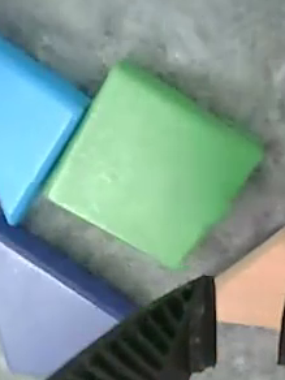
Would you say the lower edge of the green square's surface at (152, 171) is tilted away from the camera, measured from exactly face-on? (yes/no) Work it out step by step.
Normal (right, down, forward): (-0.18, 0.38, -0.91)
Result: Yes

